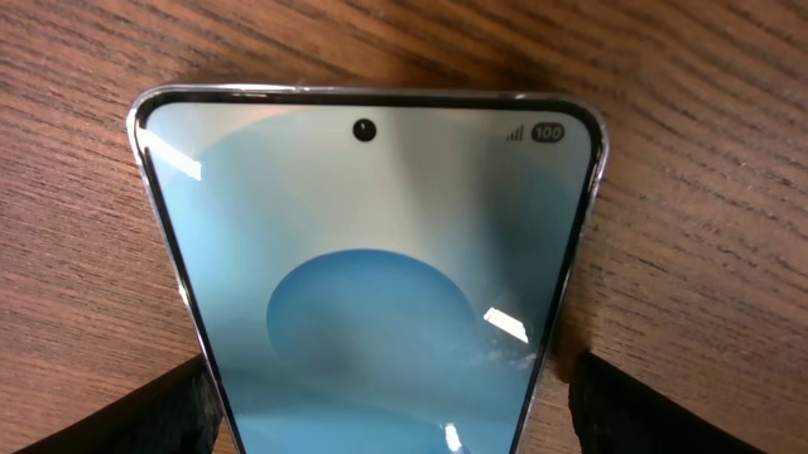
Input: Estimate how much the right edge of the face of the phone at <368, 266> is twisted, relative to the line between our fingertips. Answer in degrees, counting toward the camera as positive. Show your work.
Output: Normal (right, down, forward): (0.01, 0.50, -0.87)
Line between the fingertips: (1.00, 0.01, 0.00)
Result: -1
